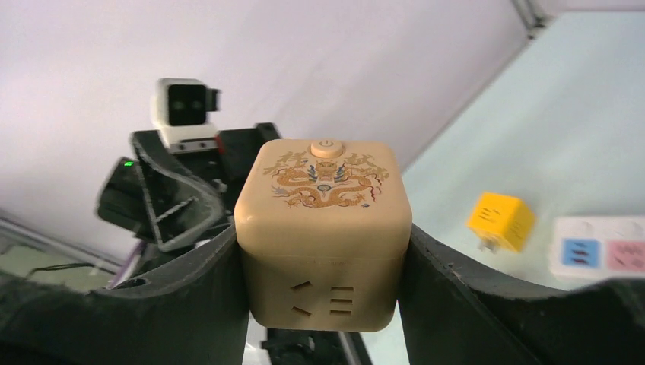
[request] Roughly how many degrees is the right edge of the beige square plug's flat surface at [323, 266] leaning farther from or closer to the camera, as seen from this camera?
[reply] closer by 3 deg
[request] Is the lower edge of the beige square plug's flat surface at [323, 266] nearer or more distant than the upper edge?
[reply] more distant
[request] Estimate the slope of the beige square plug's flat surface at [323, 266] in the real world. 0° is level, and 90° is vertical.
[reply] 80 deg
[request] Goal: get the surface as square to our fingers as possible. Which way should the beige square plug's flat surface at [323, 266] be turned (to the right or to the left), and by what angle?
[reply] turn it right by 2 deg
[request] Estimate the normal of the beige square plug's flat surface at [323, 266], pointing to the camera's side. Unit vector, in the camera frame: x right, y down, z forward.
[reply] [-0.04, 0.49, -0.87]
